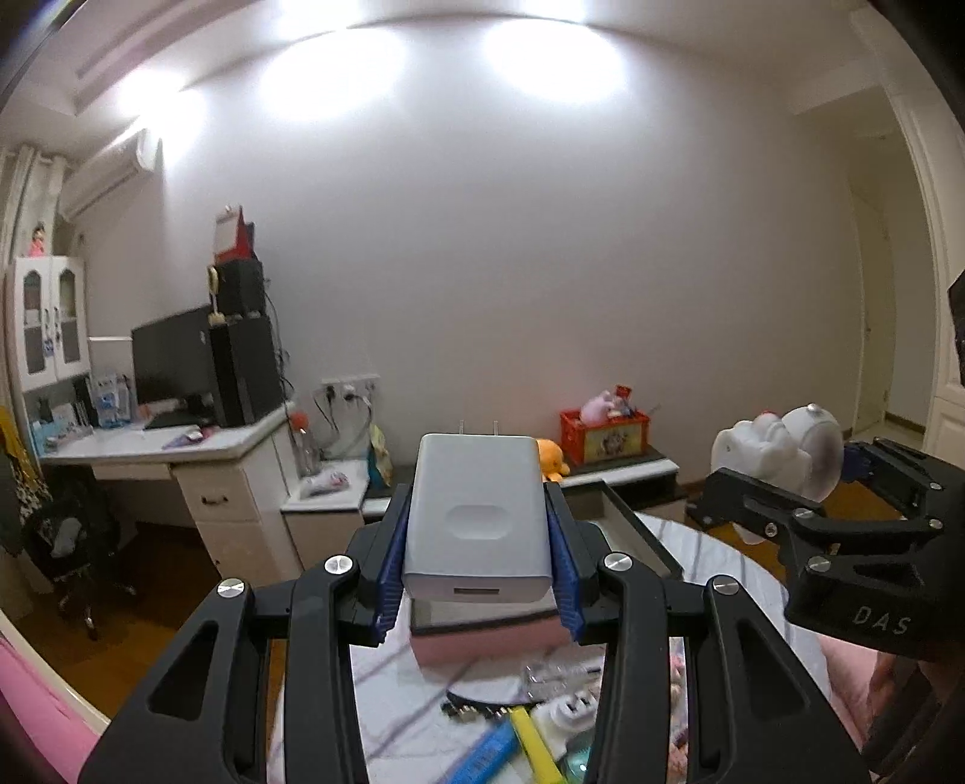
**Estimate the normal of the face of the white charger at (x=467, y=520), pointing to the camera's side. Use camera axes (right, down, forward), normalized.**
[-0.02, -0.76, -0.65]

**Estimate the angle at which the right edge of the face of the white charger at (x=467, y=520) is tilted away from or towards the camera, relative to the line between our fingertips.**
3° towards

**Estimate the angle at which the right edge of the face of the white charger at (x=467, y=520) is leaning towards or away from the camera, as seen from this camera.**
3° towards

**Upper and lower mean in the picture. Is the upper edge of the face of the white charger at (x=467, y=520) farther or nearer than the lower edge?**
Farther

